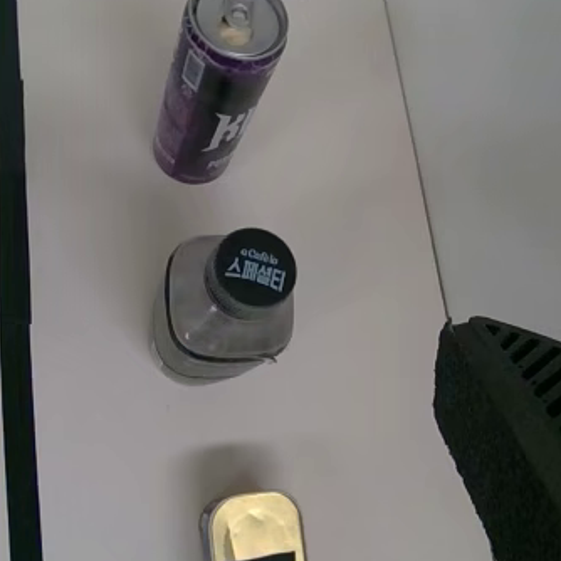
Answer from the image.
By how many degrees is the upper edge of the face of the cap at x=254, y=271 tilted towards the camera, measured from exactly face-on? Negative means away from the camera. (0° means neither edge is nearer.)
-17
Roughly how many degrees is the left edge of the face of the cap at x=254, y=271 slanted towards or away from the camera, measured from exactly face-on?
towards by 15 deg
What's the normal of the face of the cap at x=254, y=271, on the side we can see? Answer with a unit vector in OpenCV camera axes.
[0.28, -0.27, -0.92]
